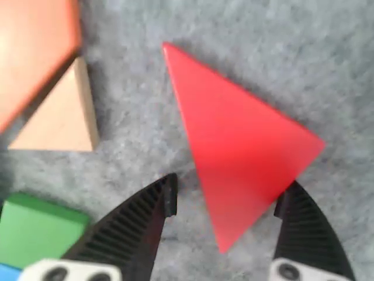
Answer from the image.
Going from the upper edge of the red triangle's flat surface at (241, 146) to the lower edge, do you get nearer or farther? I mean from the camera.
farther
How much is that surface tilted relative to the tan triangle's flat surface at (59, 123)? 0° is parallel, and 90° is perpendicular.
4°
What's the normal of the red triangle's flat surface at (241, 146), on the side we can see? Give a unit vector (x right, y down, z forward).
(-0.05, 0.40, -0.91)
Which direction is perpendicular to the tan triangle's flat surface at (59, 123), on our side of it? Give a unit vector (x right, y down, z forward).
(-0.02, 0.46, -0.89)
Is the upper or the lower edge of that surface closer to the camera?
upper
